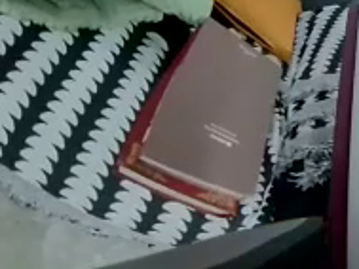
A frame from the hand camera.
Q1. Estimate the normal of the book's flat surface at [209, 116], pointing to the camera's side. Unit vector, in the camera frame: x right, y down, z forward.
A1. [0.34, -0.27, -0.90]

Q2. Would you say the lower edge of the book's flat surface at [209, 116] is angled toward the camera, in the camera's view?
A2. yes

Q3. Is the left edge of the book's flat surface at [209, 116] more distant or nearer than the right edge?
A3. nearer

